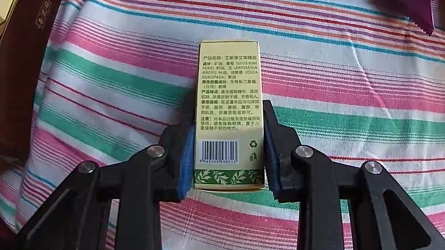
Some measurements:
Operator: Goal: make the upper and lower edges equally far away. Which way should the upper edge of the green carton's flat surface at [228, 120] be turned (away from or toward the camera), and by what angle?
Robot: turn it 12° toward the camera
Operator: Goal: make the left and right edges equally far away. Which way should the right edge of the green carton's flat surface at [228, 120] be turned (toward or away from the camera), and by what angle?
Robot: turn it 3° away from the camera
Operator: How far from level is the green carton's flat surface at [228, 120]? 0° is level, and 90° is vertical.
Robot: 5°
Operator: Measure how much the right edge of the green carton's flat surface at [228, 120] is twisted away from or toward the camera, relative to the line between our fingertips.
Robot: 3° toward the camera
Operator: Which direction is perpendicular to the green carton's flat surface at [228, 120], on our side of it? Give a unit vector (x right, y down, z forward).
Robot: (-0.08, -0.19, -0.98)
